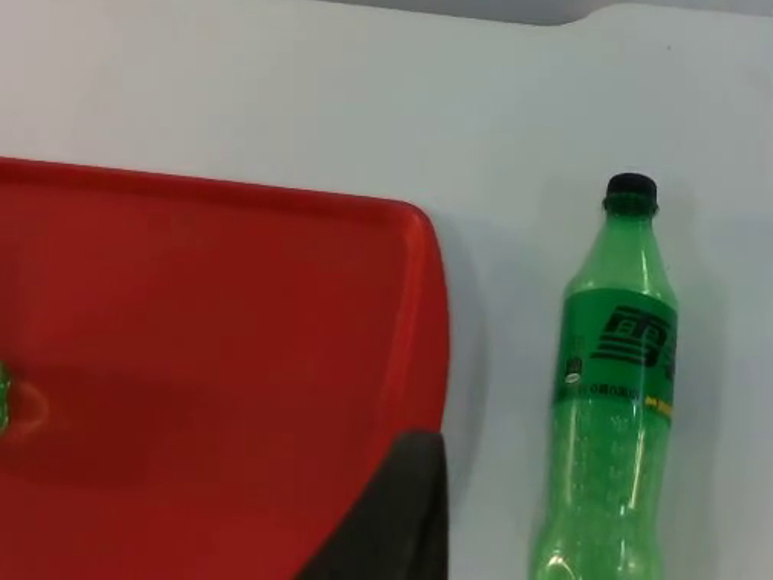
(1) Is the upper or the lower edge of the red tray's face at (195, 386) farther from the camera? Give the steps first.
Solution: Normal (right, down, forward): [-0.11, -0.43, -0.89]
Result: upper
